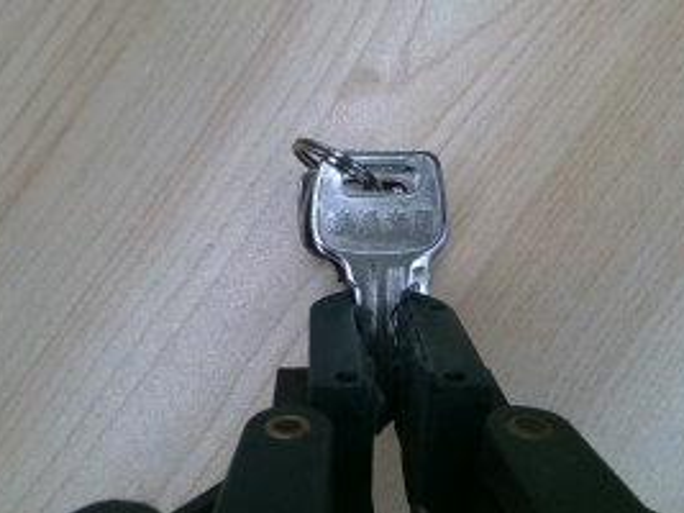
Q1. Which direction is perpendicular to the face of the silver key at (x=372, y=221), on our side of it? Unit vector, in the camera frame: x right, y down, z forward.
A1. [0.01, -0.16, -0.99]

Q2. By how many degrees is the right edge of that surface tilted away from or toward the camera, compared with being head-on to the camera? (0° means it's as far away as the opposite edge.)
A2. Away from the camera by 4°

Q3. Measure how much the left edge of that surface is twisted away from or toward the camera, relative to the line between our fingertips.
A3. Away from the camera by 2°

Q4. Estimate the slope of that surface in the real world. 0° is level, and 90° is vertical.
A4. 2°

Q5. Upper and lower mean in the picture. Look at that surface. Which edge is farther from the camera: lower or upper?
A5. The upper edge

